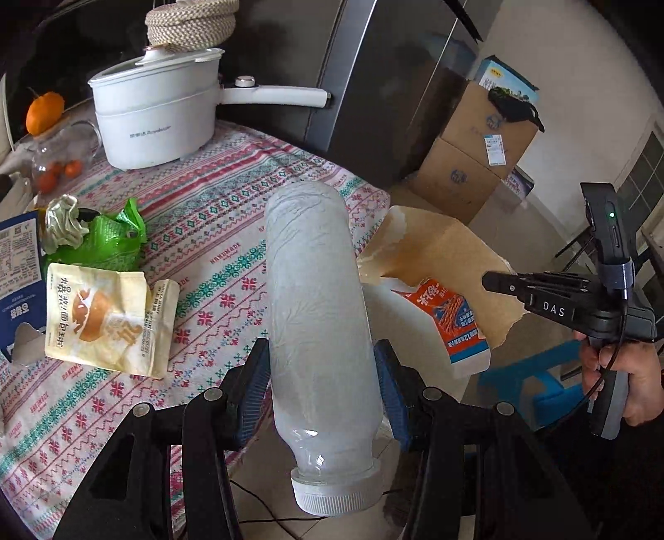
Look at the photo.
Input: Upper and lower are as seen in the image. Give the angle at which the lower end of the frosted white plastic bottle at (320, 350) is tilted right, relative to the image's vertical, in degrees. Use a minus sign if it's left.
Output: 8
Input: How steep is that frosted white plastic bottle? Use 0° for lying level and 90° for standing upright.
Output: 6°
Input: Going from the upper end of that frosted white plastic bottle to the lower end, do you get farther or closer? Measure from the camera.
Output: closer
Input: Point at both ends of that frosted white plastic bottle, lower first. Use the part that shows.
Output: (345, 513) and (299, 181)
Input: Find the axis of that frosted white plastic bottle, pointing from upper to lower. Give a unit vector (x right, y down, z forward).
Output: (0.15, 0.87, -0.48)
